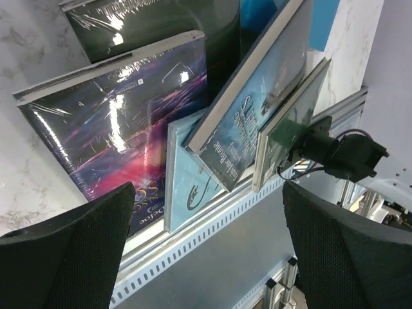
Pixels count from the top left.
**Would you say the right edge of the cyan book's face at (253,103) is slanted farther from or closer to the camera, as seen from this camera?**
Farther from the camera.

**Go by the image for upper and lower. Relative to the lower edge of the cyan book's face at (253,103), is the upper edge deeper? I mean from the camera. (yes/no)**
No.

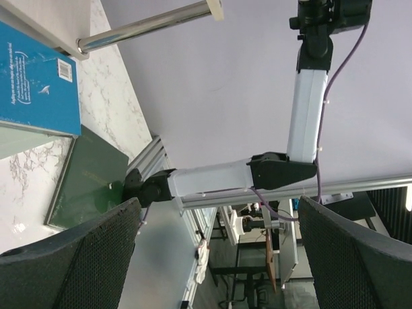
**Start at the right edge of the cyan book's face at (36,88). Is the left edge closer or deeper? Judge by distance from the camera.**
Closer.

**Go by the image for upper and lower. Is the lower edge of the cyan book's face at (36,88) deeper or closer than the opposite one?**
Closer.

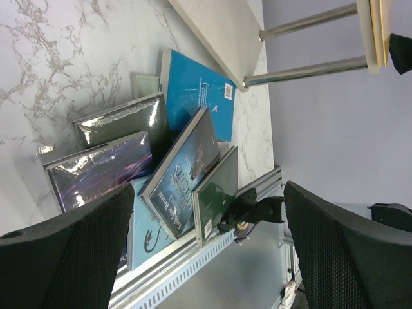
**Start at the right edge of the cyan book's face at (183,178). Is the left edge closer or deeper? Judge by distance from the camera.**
Closer.

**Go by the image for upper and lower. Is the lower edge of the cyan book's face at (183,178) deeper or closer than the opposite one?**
Deeper.

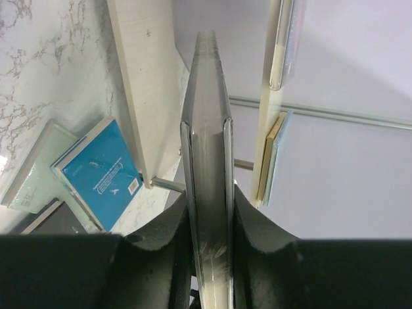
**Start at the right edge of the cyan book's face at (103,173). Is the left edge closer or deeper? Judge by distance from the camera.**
Closer.

